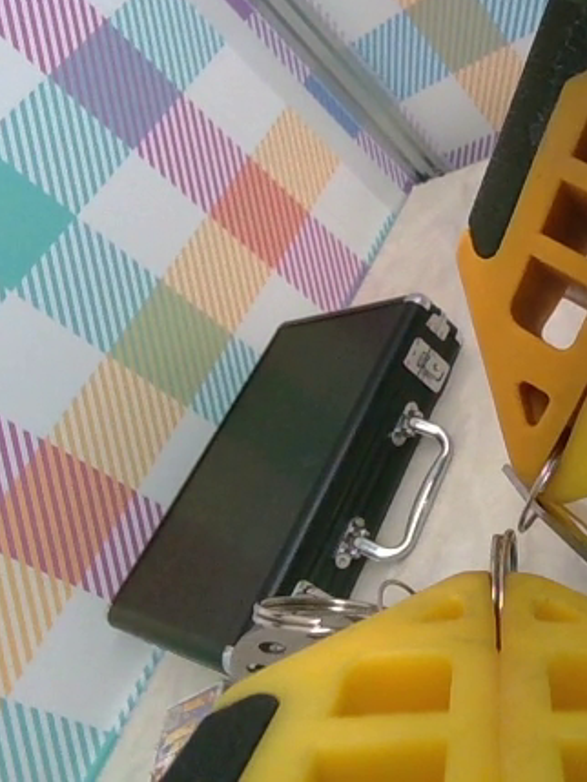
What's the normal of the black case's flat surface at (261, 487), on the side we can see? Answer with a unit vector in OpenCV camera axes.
[-0.71, -0.56, -0.43]
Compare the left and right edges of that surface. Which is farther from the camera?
the left edge
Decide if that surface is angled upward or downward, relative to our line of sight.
upward
